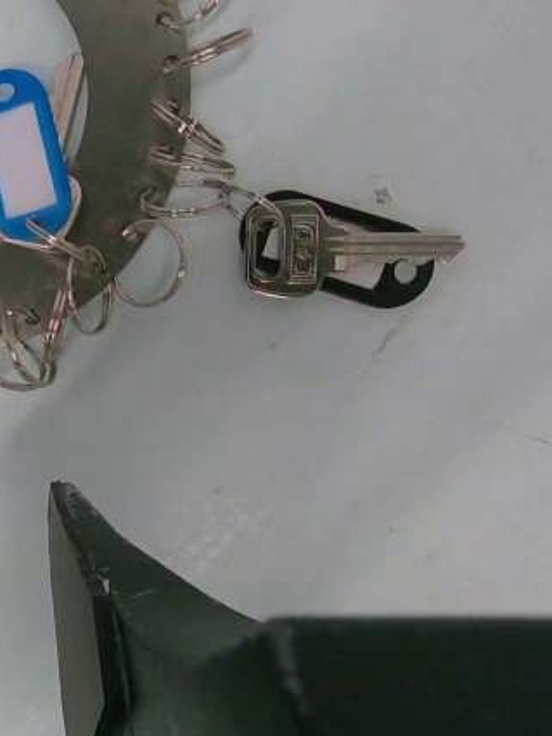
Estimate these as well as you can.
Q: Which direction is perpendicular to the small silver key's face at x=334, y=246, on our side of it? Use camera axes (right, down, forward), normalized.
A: [0.29, 0.02, -0.96]
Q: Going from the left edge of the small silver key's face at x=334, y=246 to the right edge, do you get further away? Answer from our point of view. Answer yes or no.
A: yes
